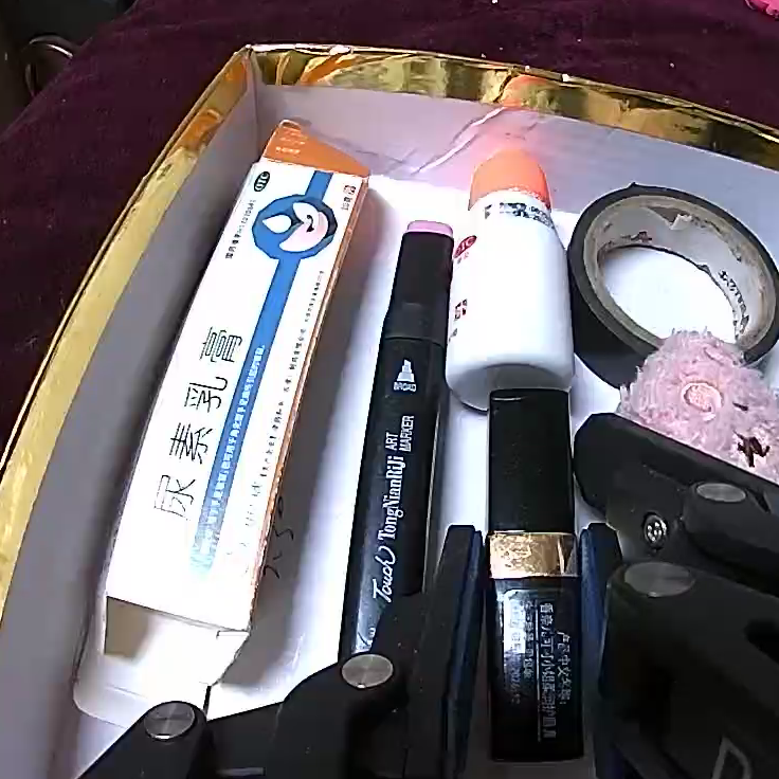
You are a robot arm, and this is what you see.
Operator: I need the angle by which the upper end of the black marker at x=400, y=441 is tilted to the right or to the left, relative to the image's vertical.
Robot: Right by 7°.
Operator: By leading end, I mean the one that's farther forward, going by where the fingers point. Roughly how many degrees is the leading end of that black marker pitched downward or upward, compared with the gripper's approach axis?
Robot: Up by 46°.
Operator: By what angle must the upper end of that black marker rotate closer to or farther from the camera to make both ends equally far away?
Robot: Turn it closer to the camera by 26°.
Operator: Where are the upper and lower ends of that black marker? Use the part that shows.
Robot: x=433, y=221 and x=377, y=661
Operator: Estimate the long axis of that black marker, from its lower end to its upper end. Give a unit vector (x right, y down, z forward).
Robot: (0.14, -0.88, 0.46)
